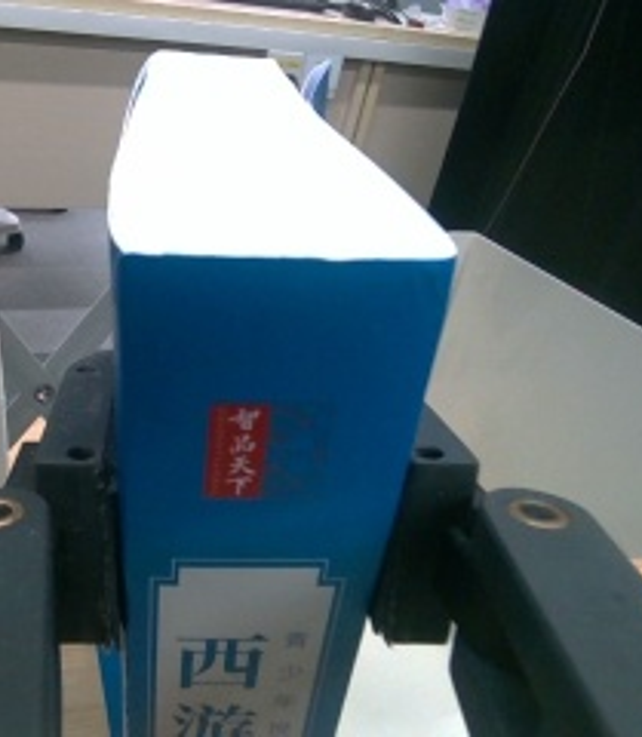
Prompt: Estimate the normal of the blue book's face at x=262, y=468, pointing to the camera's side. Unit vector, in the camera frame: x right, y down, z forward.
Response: (0.26, 0.50, -0.83)

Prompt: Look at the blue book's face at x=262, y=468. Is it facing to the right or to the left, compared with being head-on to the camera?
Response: right

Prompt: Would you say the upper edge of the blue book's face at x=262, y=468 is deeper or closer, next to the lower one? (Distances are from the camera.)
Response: closer

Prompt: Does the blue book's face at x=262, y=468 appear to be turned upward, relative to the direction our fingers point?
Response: no

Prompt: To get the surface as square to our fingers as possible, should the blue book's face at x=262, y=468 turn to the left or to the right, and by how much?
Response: turn it 3° left

